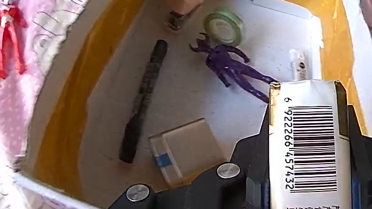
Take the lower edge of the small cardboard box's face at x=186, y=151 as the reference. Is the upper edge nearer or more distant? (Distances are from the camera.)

more distant

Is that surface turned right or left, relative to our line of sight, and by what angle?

right by 4°

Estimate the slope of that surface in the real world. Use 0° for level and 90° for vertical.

1°

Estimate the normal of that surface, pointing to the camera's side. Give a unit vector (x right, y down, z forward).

(0.08, -0.41, -0.91)

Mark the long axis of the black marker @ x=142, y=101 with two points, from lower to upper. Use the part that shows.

x=125, y=162 and x=163, y=40

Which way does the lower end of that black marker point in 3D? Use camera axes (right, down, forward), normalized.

(-0.23, 0.88, -0.41)

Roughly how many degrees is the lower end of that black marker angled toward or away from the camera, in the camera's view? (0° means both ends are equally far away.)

toward by 23°

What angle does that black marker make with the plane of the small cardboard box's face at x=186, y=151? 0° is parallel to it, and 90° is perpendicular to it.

1°

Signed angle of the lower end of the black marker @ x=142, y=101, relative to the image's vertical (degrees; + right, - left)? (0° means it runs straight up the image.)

-17

